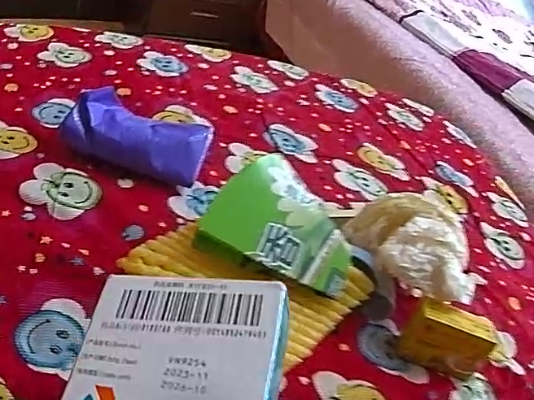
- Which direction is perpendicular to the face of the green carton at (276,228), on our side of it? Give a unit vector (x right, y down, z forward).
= [0.39, -0.31, -0.87]
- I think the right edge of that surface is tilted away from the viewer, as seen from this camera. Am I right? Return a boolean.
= true
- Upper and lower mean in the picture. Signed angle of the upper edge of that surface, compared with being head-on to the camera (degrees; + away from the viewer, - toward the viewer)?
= 16
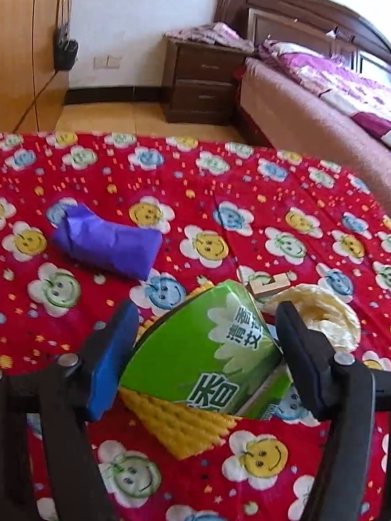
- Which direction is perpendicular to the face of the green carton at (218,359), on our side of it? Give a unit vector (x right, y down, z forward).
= [0.27, 0.09, -0.96]
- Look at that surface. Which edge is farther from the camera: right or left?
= the right edge
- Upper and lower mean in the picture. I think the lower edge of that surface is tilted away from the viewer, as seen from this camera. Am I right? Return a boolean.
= true
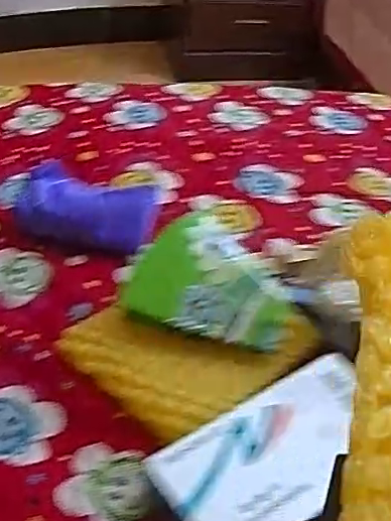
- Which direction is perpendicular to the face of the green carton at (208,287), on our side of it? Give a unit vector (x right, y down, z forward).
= [0.08, -0.31, -0.95]
